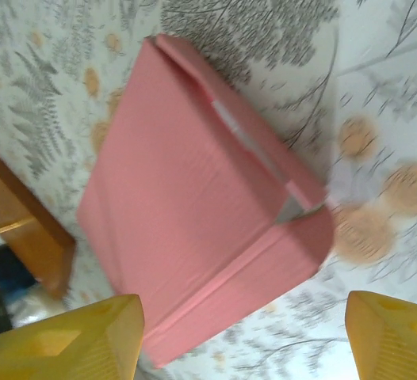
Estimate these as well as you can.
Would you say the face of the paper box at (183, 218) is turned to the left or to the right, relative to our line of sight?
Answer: Left.
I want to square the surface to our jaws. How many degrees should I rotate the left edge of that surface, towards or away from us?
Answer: Turn it 41 deg towards us.
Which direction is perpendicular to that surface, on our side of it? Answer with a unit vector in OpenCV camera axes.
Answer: (-0.73, 0.17, -0.67)
